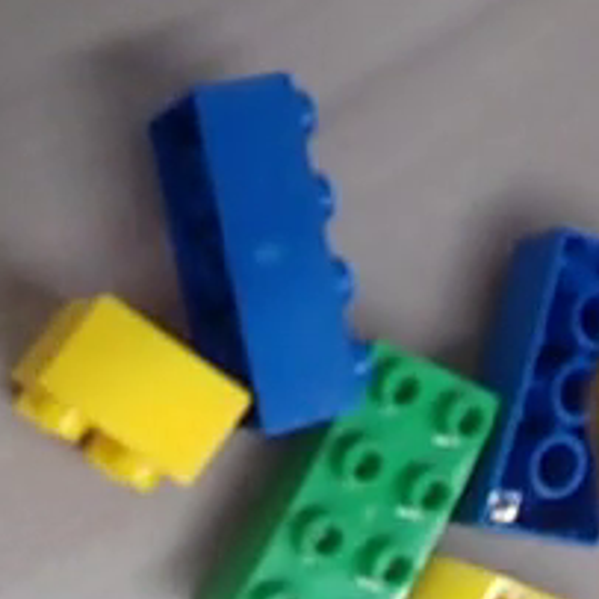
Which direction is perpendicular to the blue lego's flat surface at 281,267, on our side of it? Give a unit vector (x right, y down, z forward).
[0.37, -0.03, -0.93]
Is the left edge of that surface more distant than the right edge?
No.
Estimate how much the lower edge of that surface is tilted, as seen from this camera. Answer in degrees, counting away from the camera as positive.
-3
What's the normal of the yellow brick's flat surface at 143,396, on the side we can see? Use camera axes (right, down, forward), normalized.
[0.36, -0.02, -0.93]
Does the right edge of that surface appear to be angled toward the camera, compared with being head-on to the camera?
No.
